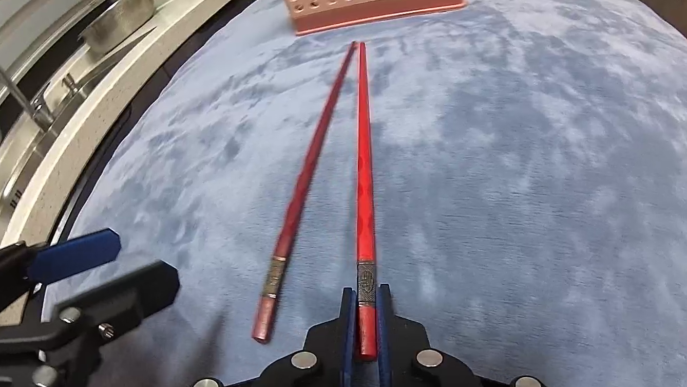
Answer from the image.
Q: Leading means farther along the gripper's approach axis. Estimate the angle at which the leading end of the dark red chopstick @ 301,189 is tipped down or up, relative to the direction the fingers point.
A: 43 deg up
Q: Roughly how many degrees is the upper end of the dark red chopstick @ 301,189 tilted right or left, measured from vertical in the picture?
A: 18 deg right
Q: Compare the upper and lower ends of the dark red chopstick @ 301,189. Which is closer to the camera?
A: lower
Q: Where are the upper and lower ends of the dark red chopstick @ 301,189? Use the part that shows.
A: 354,41 and 259,341
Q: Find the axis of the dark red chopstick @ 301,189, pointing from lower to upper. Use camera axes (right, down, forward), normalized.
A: [0.18, -0.80, 0.57]
